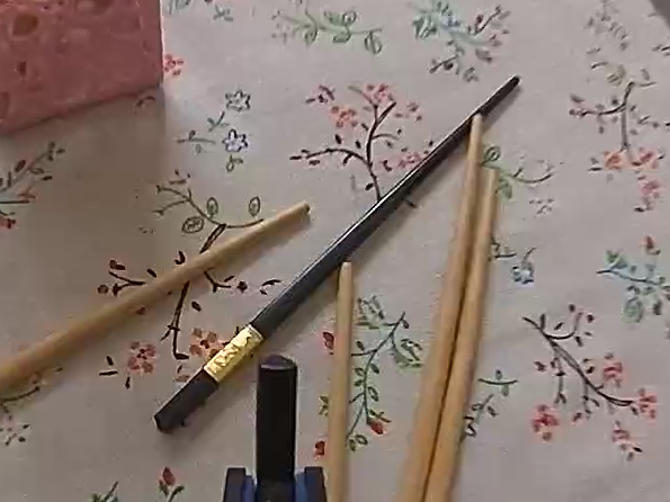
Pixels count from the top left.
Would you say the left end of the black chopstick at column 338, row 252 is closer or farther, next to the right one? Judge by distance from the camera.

Closer

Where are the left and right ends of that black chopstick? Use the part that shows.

column 157, row 427 and column 518, row 78

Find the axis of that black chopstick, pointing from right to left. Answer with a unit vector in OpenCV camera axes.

(-0.64, 0.62, -0.46)

